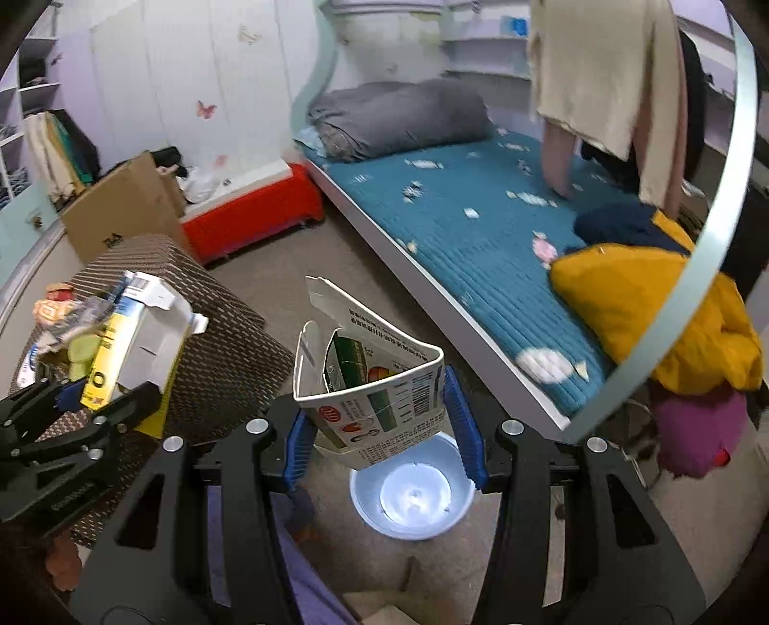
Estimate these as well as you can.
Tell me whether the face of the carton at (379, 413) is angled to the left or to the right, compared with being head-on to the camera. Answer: To the right
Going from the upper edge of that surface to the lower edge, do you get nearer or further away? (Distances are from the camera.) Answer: Further away
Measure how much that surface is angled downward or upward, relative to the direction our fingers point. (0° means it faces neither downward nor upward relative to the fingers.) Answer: 20° downward
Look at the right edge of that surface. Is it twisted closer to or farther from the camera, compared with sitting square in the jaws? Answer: Farther from the camera
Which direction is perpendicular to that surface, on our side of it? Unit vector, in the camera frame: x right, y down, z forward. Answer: [0.36, 0.57, -0.74]
